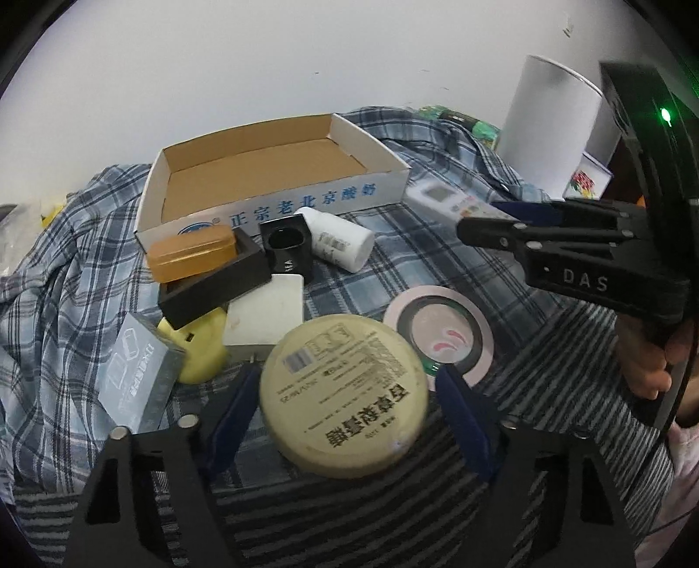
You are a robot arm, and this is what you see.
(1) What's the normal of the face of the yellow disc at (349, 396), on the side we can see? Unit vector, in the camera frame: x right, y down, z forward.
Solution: (0.06, -0.63, -0.78)
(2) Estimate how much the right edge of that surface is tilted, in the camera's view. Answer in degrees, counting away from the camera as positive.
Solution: 3
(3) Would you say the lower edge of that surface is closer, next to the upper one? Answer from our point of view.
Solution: yes
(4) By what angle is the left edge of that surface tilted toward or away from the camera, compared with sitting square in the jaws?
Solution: 2 degrees toward
